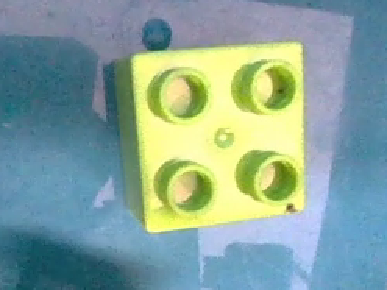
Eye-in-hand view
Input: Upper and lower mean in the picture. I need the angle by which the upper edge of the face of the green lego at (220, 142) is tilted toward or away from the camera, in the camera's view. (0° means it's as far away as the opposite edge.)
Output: 5 degrees toward the camera.
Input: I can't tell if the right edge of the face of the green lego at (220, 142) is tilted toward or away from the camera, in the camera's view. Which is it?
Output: Away from the camera.
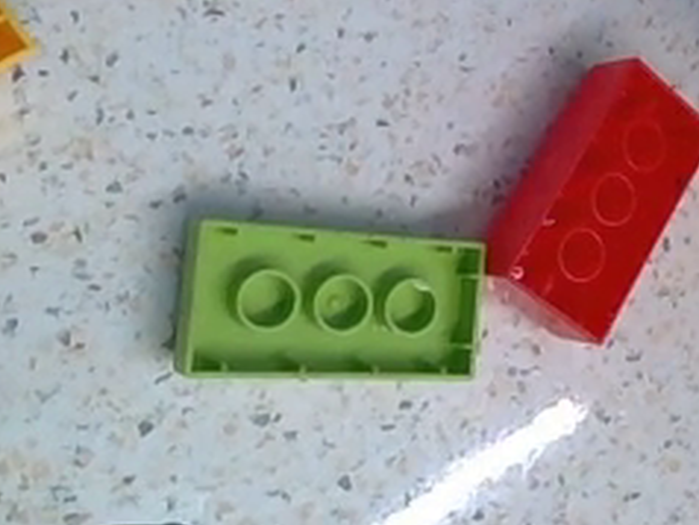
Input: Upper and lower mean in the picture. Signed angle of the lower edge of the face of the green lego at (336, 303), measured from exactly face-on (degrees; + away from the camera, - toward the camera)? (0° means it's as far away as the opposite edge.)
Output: 6
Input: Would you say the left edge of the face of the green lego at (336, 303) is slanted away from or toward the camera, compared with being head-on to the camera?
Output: Toward the camera.
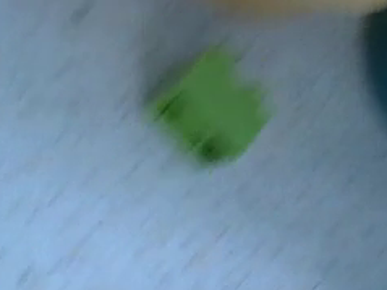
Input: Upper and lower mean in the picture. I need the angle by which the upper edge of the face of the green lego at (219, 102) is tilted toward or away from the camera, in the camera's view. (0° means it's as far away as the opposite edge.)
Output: 10 degrees away from the camera.
